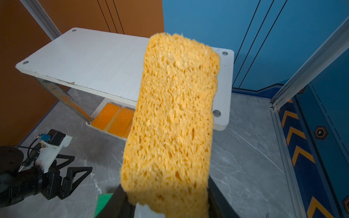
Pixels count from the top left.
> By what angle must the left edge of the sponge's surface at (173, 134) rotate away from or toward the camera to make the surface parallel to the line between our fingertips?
Turn it toward the camera by 1°.
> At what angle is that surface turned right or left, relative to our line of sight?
Right by 1°.
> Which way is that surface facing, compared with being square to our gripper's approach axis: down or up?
Up.
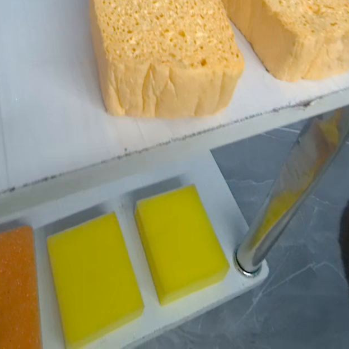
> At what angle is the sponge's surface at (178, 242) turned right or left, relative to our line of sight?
Right by 12°.
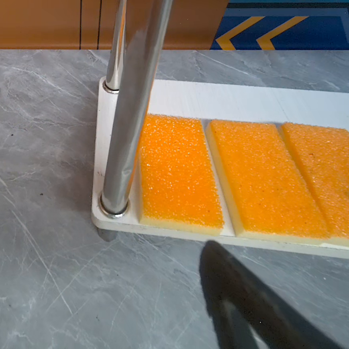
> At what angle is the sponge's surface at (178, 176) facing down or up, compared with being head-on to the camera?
Up by 33°.
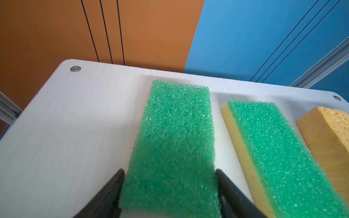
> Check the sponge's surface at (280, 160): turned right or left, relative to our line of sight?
Right.
